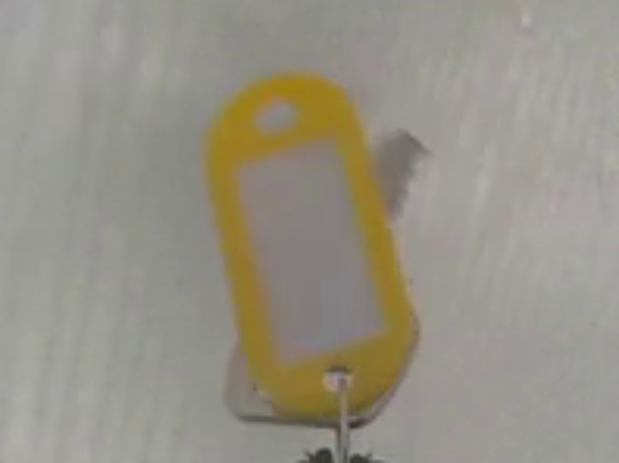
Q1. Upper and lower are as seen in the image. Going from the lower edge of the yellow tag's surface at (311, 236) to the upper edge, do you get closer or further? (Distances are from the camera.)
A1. Further.

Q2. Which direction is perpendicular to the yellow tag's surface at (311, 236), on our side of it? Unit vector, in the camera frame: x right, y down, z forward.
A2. [0.00, -0.42, -0.91]

